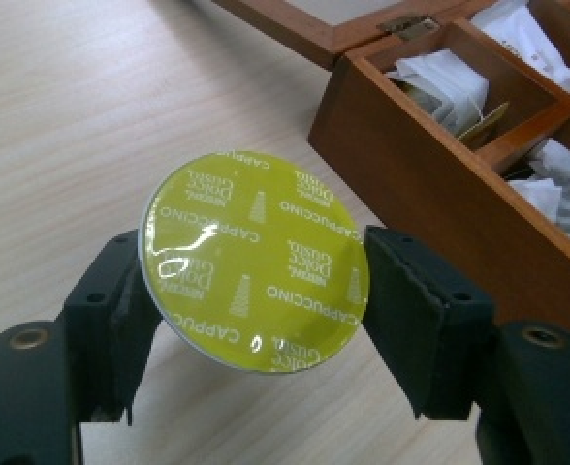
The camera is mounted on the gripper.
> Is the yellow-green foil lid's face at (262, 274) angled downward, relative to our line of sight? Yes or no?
no
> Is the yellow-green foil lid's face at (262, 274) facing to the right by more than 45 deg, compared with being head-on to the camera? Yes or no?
no
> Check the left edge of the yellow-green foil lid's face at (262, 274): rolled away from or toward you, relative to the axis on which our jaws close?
toward me
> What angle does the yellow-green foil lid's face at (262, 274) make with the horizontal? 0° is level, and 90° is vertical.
12 deg
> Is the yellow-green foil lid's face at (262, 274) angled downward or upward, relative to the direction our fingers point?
upward
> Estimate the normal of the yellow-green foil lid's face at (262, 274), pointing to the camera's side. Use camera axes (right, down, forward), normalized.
(0.41, -0.39, -0.82)
